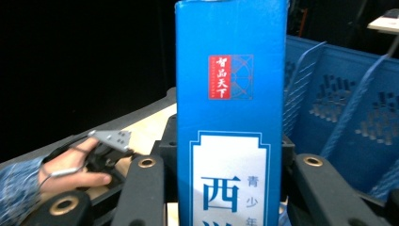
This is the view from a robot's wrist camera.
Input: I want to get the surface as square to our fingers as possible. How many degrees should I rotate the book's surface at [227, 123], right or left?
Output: turn it 7 deg right
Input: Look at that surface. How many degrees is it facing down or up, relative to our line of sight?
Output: 12 deg down
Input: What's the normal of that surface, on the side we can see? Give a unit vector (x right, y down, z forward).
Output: (-0.12, 0.16, -0.98)
